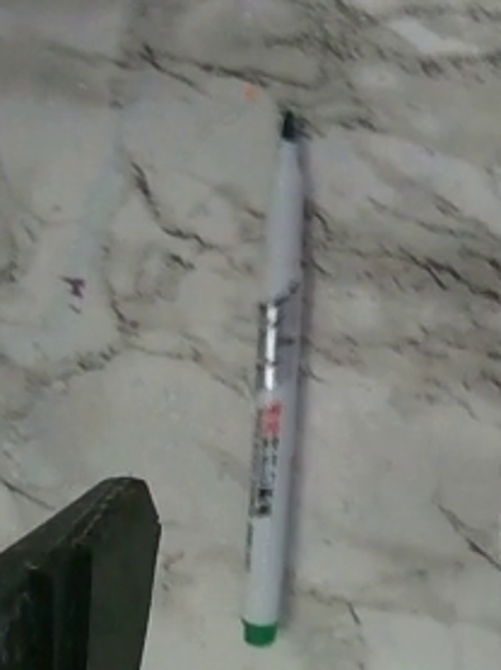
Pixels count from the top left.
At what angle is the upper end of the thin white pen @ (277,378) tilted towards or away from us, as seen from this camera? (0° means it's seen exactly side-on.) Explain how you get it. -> Ends: upper (294,112); lower (261,645)
Axis, lower to upper (right, down, forward): (0.05, -0.98, -0.21)
Result: 16° towards
